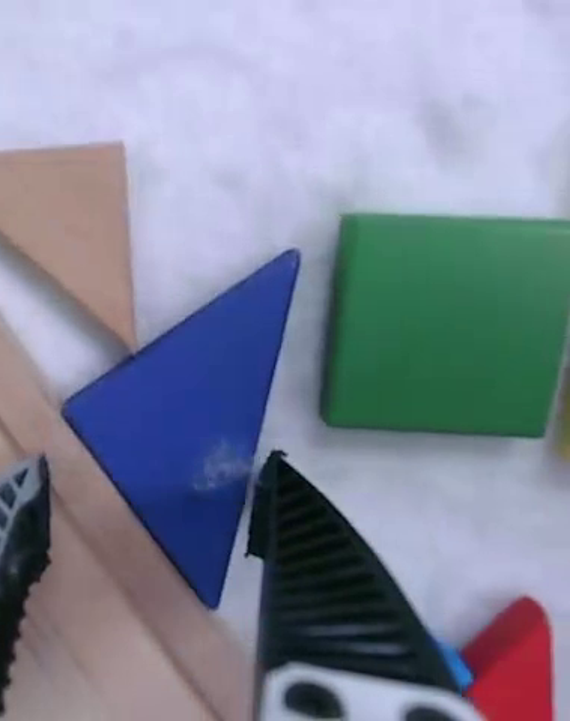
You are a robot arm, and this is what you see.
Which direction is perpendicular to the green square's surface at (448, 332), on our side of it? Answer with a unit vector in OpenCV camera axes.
(0.10, 0.14, -0.98)
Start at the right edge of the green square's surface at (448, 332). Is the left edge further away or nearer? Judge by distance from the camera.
nearer
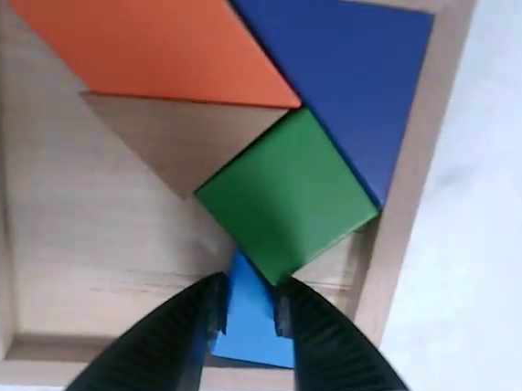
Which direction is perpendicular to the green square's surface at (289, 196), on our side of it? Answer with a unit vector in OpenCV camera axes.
(0.06, 0.30, -0.95)
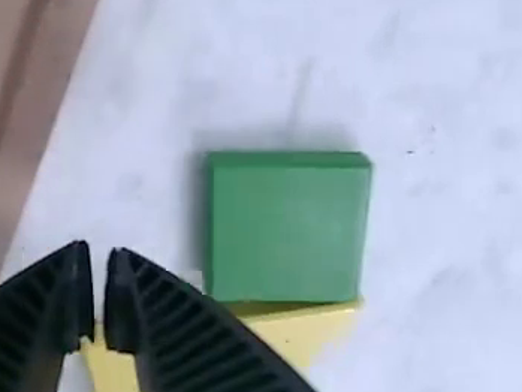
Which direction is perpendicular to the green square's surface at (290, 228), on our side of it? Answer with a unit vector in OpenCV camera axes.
(0.13, 0.32, -0.94)
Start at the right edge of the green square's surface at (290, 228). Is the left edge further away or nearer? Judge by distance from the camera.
nearer
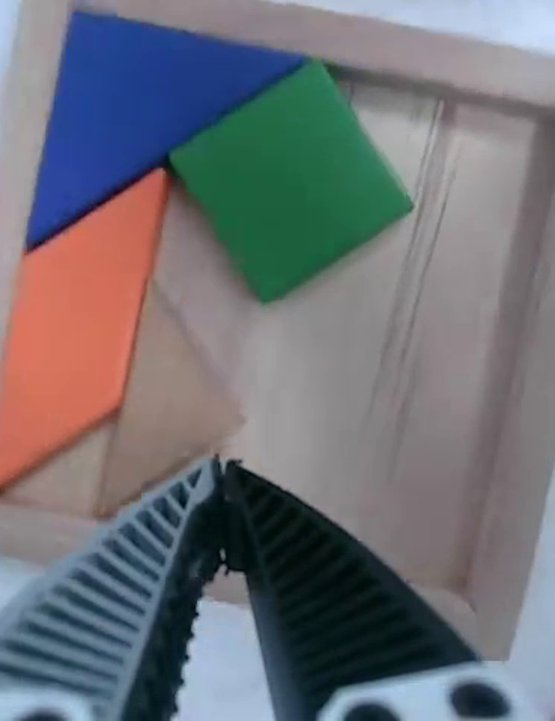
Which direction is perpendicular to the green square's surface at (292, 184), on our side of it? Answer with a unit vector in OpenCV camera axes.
(-0.05, -0.03, -1.00)
